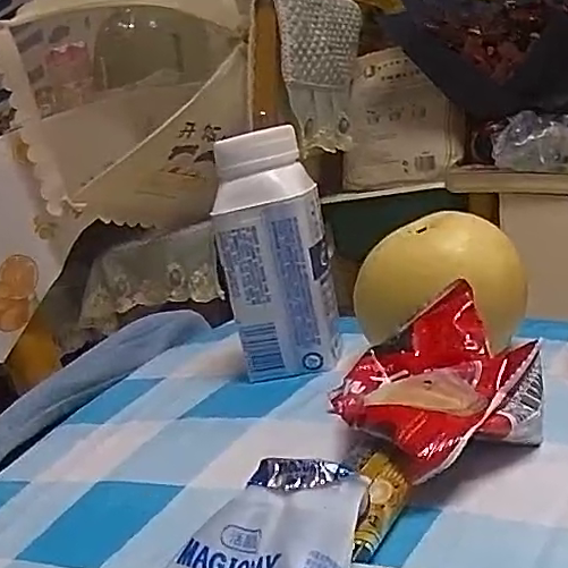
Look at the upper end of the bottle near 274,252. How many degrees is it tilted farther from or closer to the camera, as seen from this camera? Closer to the camera by 7 deg
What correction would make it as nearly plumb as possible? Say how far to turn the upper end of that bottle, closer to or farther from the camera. Turn it closer to the camera by 3 deg
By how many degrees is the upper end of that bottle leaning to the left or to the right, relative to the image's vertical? To the left by 11 deg
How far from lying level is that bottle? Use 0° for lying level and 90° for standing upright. 87 deg
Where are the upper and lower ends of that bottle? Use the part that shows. 252,131 and 300,376
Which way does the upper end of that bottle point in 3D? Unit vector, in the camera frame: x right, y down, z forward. [-0.21, -0.96, -0.16]
